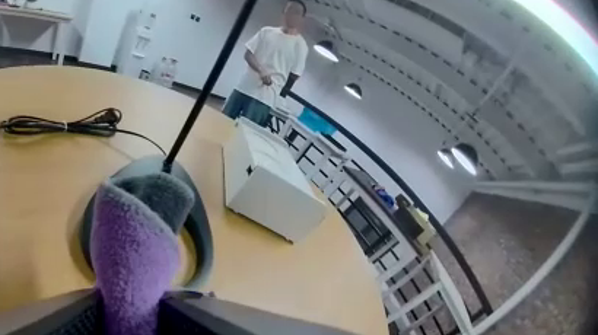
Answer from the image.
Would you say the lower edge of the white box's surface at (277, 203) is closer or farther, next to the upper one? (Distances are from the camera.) Farther.
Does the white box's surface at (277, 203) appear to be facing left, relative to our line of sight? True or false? False.
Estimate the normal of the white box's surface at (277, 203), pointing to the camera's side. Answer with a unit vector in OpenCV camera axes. x=0.30, y=0.44, z=-0.85
